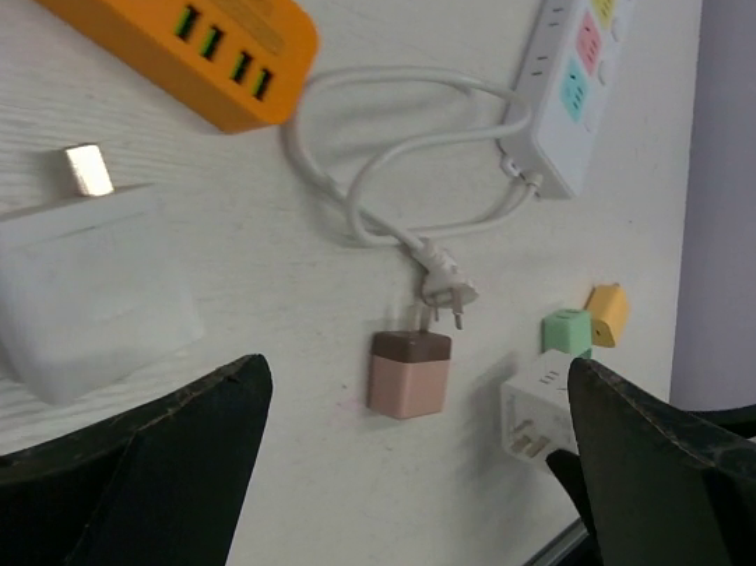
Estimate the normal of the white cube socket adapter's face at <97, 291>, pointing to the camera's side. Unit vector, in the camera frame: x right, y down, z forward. [0.69, 0.08, -0.72]
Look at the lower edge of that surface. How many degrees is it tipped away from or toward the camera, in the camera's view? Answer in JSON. {"direction": "away", "degrees": 5}
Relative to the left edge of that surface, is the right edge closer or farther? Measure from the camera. Farther.
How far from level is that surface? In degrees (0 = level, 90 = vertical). 0°.
